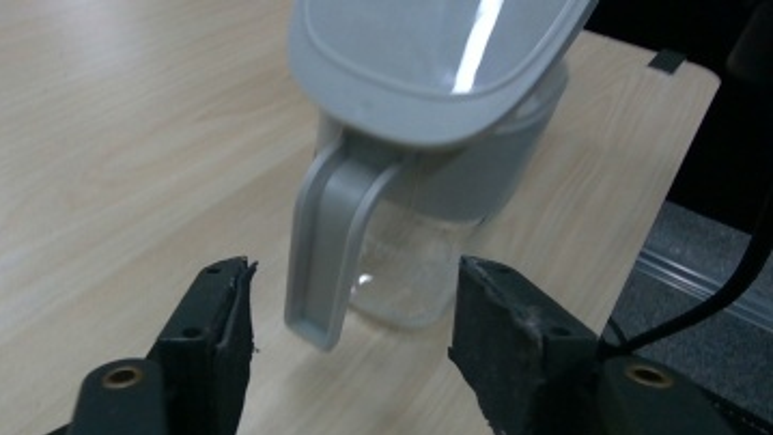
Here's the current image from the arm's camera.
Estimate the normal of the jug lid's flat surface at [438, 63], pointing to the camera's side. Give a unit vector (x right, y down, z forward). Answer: x=-0.11, y=-0.31, z=-0.94
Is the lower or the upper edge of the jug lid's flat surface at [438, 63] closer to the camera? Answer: the lower edge
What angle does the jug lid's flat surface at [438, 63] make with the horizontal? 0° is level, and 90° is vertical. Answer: 33°
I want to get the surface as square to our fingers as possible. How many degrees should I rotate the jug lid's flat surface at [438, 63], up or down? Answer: turn it 31° down
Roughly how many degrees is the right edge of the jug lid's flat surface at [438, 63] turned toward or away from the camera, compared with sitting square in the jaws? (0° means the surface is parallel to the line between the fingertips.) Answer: 14° toward the camera
